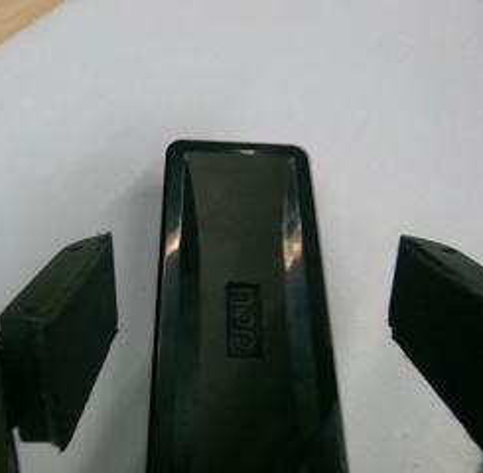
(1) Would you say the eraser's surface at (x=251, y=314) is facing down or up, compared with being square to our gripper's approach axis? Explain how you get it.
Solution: Normal (right, down, forward): [0.11, -0.46, -0.88]
Fingers: [-0.05, -0.30, 0.95]
Result: Up.
